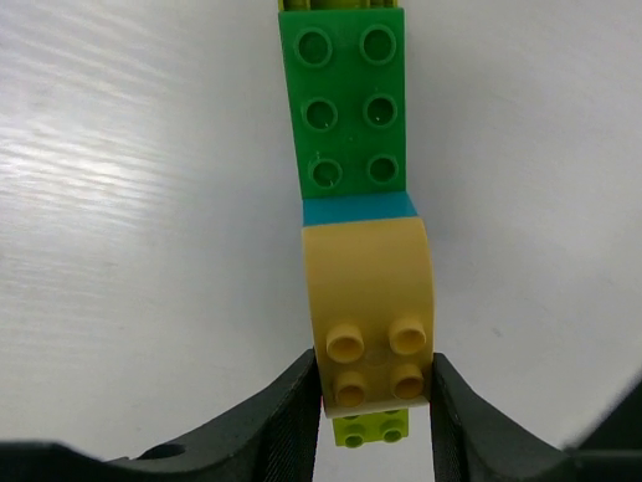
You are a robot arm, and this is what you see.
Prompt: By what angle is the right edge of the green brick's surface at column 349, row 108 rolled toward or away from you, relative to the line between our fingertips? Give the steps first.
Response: Normal (right, down, forward): [0.05, 0.44, -0.89]
Line between the fingertips: [0.99, 0.00, -0.16]
Result: 11° away

